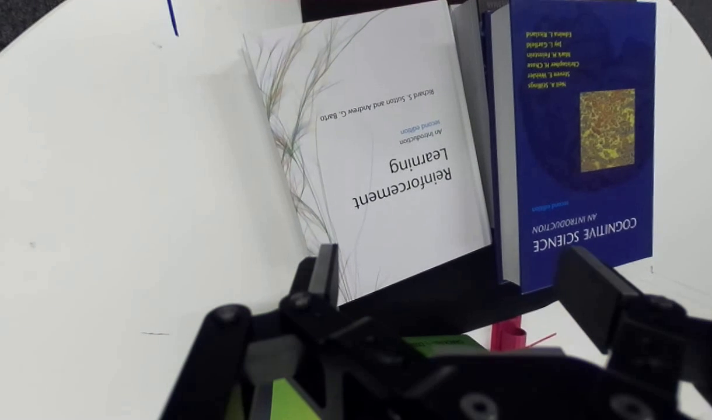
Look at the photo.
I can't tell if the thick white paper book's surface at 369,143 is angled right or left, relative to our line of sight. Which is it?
Right.

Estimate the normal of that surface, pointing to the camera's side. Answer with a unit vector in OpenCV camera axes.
x=0.32, y=0.11, z=-0.94

